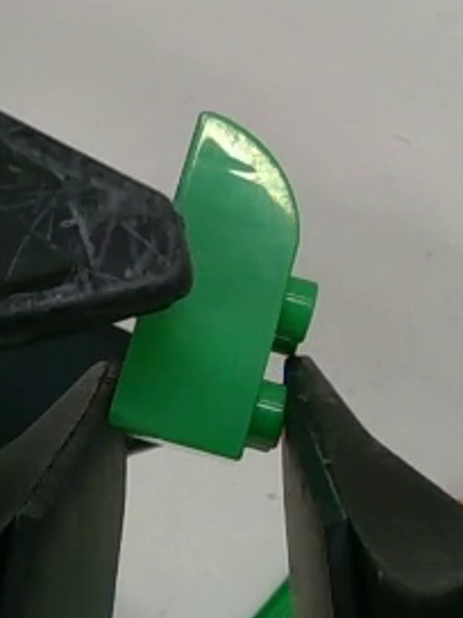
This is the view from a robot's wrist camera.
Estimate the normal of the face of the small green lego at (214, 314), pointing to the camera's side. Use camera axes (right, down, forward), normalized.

[0.01, -0.18, -0.98]

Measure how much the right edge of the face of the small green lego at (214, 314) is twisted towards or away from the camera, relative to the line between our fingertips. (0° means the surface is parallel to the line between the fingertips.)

away by 1 degree

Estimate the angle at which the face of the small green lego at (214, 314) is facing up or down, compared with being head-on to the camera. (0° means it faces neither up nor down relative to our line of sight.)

up by 10 degrees

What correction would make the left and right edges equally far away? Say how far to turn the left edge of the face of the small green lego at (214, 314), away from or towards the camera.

turn it towards the camera by 1 degree

